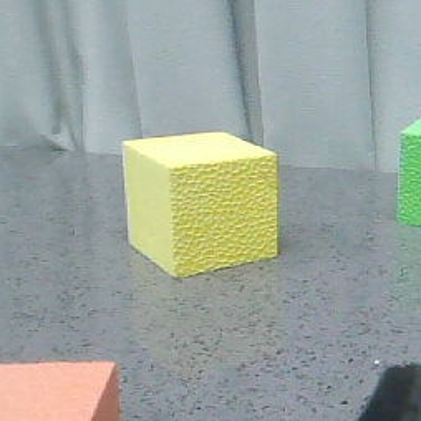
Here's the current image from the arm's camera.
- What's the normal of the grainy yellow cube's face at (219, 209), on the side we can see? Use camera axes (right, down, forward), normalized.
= [0.42, 0.27, -0.87]
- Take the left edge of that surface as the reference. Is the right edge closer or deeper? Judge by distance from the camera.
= deeper
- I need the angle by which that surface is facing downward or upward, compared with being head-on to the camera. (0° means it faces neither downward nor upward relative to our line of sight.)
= 17 degrees down
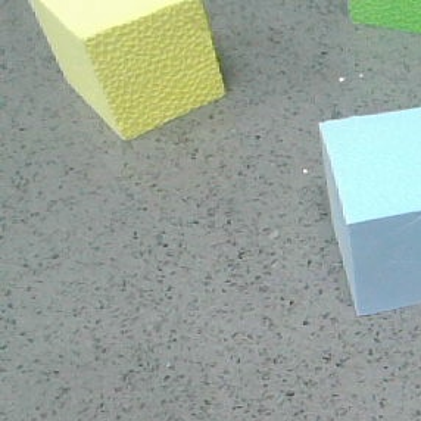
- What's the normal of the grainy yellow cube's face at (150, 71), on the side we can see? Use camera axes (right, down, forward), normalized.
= [0.51, 0.55, -0.66]
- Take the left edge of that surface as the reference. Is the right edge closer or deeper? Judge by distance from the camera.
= deeper
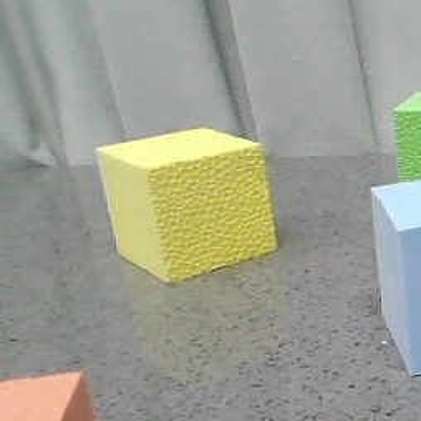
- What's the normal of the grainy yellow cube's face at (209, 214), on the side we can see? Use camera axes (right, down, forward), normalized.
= [0.44, 0.21, -0.88]
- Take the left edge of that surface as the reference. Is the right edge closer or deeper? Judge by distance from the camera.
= deeper
